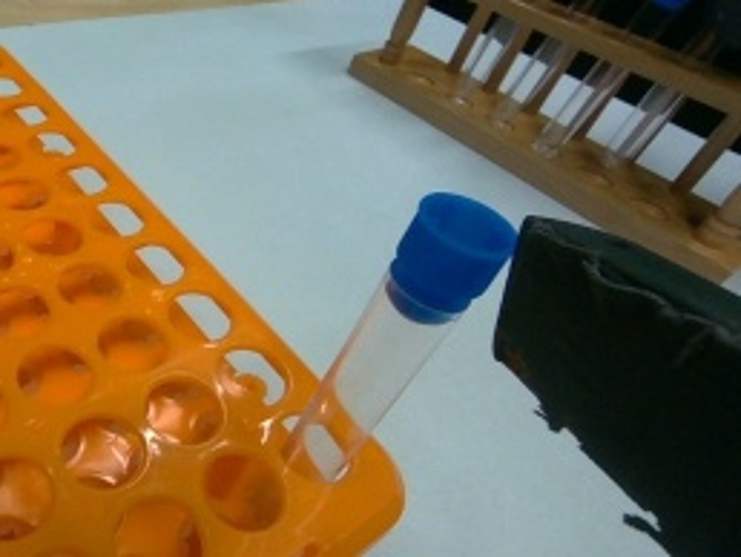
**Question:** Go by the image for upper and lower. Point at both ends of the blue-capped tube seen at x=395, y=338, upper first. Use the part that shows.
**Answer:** x=484, y=204 and x=307, y=469

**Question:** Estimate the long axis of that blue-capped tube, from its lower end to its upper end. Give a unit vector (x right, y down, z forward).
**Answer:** (0.38, -0.69, -0.62)

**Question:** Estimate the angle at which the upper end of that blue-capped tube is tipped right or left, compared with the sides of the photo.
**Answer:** Right by 34 deg

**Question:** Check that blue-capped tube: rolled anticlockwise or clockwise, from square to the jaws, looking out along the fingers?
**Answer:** Clockwise

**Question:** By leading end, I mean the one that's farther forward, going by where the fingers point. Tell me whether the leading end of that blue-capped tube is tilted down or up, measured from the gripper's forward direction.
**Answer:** Down

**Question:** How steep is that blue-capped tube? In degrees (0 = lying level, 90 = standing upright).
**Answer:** 88 deg

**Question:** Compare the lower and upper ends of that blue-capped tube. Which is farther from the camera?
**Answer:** Lower

